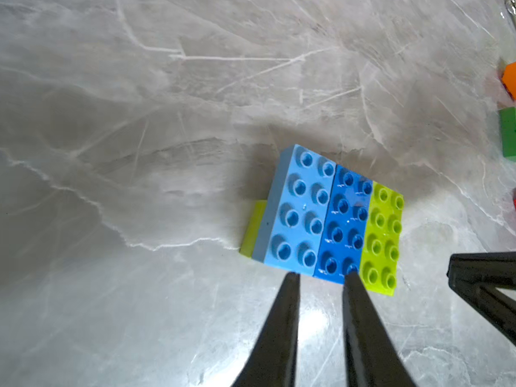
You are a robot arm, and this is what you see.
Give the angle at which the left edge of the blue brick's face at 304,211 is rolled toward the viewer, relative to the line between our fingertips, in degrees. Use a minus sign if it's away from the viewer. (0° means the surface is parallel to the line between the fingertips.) 32
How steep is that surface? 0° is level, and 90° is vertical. 2 degrees
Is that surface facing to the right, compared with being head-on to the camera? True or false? True
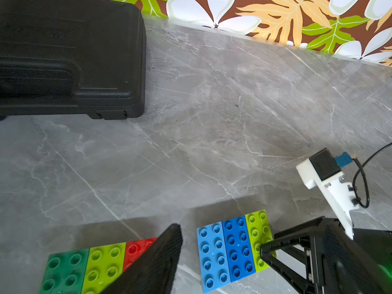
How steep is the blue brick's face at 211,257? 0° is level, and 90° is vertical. 1 degree
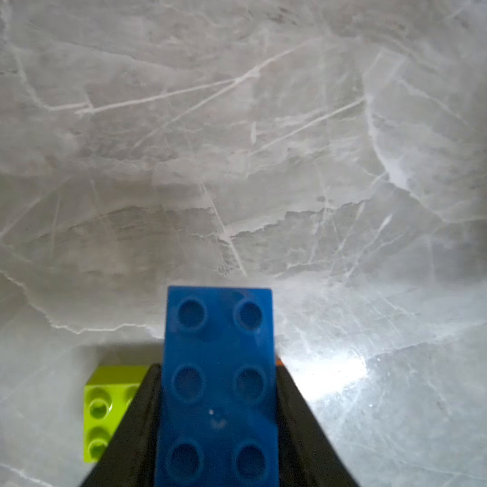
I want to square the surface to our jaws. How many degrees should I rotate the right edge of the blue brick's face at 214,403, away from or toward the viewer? Turn it toward the viewer by 3 degrees
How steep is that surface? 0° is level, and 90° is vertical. 15 degrees
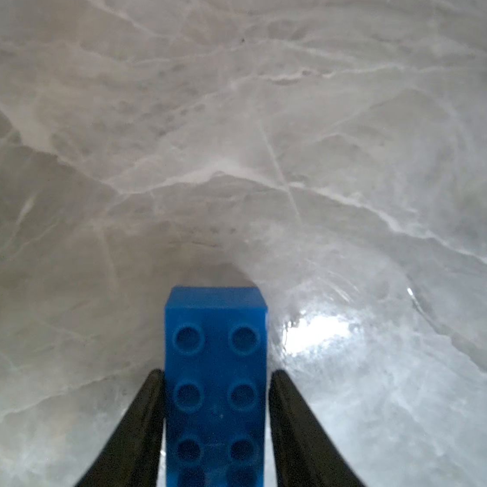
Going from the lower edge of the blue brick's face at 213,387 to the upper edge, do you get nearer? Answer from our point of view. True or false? True
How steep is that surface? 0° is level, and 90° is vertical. 3 degrees
